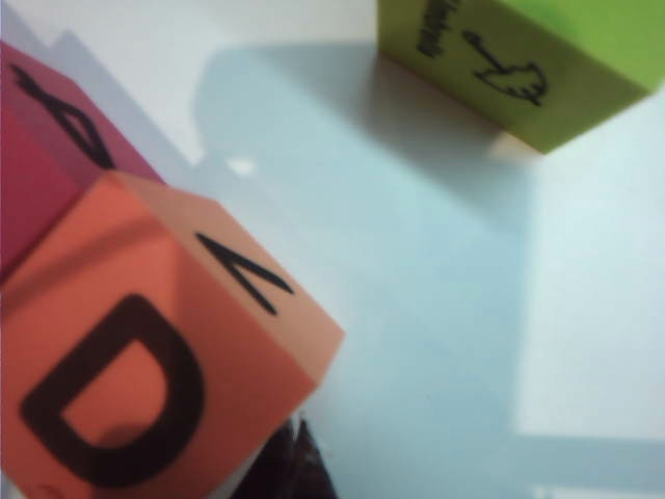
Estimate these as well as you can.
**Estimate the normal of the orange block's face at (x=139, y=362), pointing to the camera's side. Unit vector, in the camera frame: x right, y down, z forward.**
(-0.07, 0.05, -1.00)

